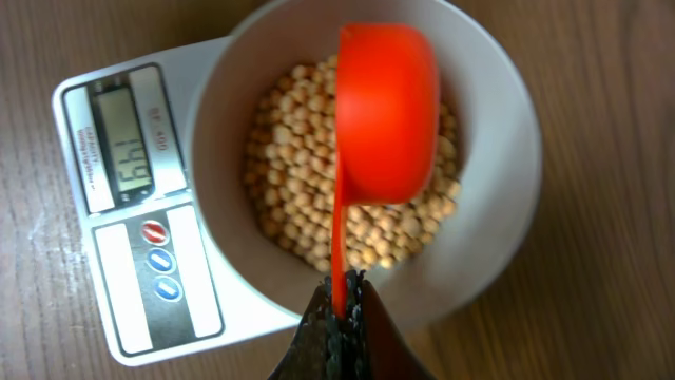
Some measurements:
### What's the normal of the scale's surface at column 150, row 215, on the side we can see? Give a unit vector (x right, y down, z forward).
(-0.03, -0.02, -1.00)

